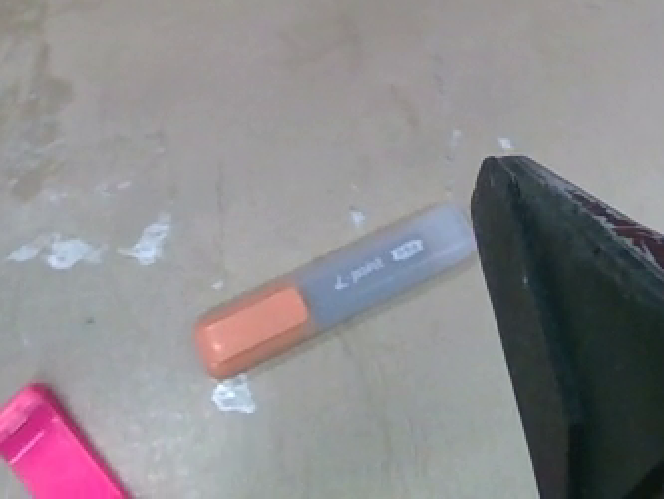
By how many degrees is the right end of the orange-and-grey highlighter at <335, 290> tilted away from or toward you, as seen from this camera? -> away from me by 6 deg
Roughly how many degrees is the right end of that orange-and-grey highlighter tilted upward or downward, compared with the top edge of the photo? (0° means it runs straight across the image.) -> upward by 26 deg
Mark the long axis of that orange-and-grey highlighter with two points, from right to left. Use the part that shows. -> <467, 225> and <200, 355>
